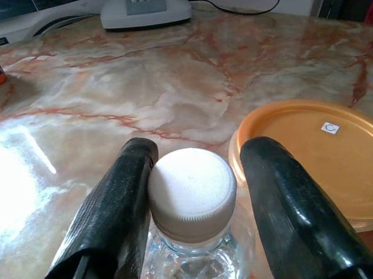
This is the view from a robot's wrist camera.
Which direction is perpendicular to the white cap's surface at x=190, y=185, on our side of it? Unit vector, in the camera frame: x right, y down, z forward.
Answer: x=-0.05, y=-0.66, z=-0.75
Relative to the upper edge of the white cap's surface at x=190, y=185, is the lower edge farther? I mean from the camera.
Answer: No.
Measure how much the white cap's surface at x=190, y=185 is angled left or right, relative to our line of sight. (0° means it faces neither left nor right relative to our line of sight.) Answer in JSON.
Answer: {"direction": "left", "degrees": 2}
